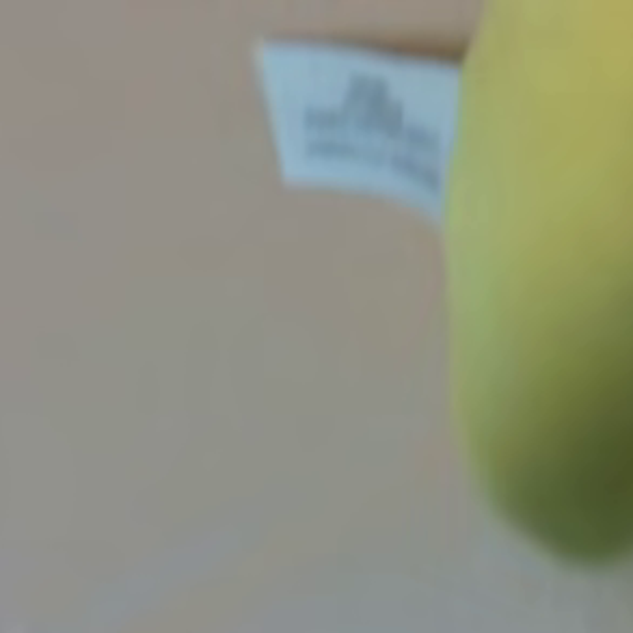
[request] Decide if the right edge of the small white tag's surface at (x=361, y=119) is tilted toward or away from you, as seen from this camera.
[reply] toward me
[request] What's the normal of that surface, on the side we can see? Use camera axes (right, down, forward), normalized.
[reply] [-0.28, 0.23, -0.93]
